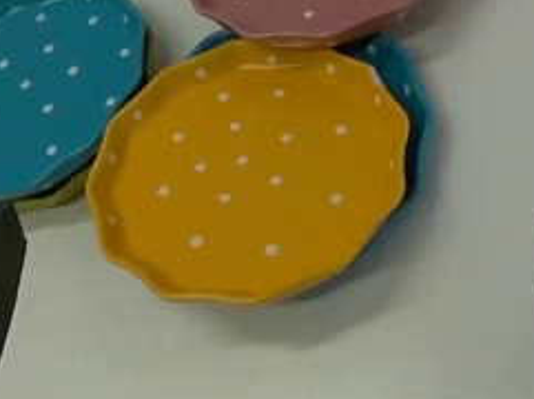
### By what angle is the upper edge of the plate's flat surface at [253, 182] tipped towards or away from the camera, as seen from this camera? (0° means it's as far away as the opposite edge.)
away by 31°

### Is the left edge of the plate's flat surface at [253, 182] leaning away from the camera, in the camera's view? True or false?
true

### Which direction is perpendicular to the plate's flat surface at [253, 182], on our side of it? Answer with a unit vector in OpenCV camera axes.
x=-0.25, y=-0.48, z=-0.84

